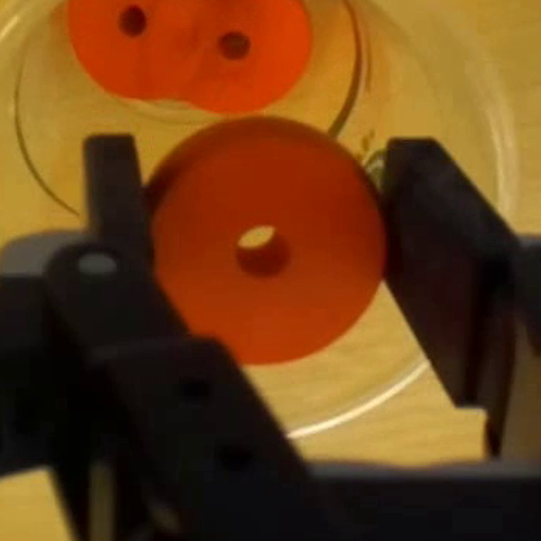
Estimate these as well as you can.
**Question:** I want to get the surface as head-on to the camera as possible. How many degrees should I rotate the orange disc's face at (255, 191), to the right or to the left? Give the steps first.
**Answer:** Normal (right, down, forward): (0.19, 0.34, -0.92)
Result: turn it to the left by 11°

